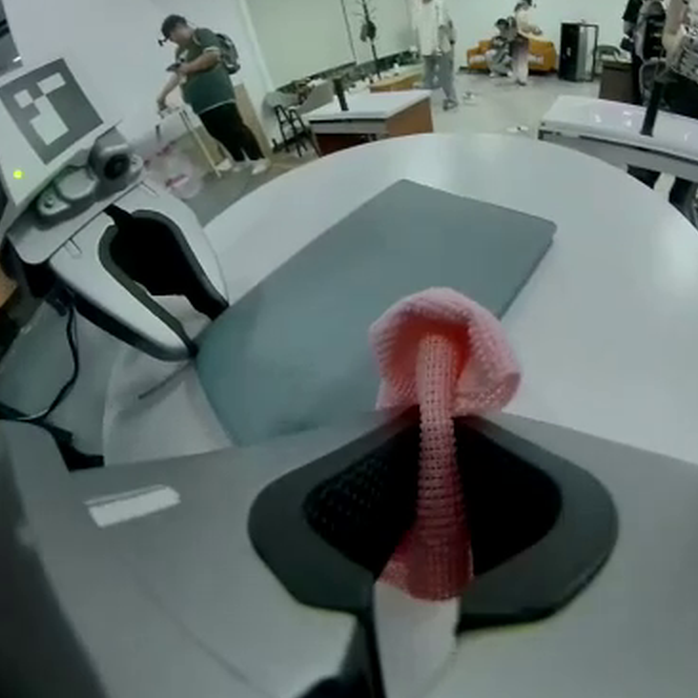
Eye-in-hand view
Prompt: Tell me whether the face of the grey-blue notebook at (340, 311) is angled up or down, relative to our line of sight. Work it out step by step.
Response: Normal (right, down, forward): x=-0.37, y=-0.47, z=-0.80
Result: Up.

